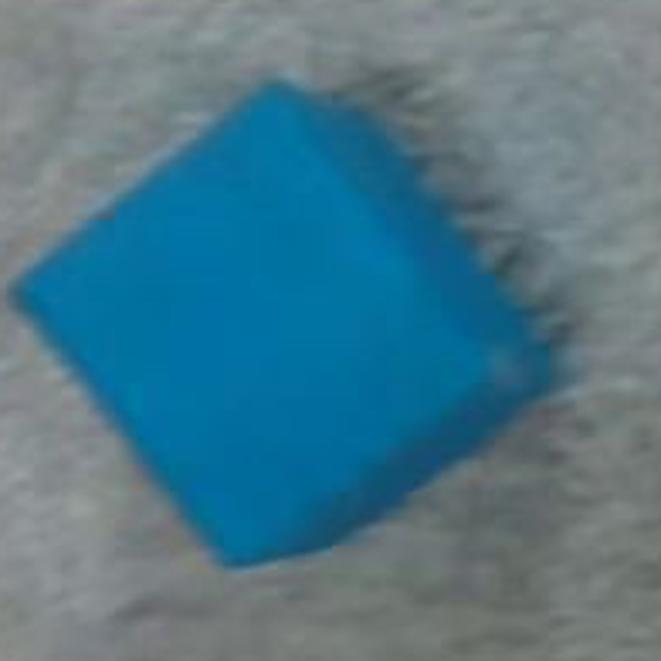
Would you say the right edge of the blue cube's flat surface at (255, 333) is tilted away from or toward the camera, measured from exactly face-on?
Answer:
Toward
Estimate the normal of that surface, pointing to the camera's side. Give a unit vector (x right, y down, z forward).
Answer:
[-0.25, -0.02, -0.97]
